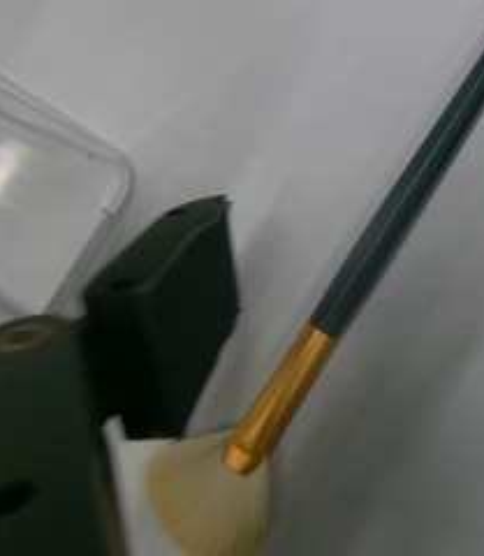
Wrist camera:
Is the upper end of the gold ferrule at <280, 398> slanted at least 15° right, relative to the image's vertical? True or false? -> true
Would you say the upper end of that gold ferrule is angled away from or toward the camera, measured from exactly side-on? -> toward
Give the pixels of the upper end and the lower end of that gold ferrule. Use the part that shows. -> <322, 332> and <234, 470>
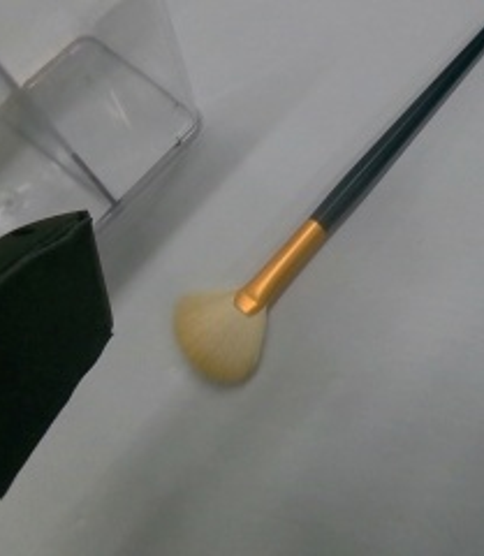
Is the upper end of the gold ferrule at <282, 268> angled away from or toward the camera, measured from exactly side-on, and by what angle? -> 11° away
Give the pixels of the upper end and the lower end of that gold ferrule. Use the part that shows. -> <320, 225> and <243, 312>
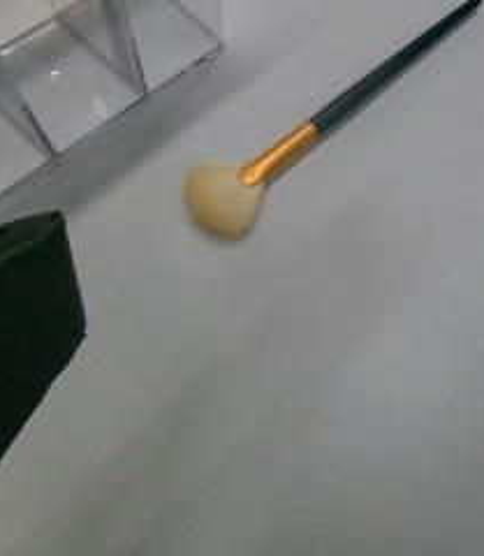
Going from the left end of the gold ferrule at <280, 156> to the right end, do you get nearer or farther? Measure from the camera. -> farther
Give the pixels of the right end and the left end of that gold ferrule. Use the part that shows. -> <316, 129> and <243, 182>
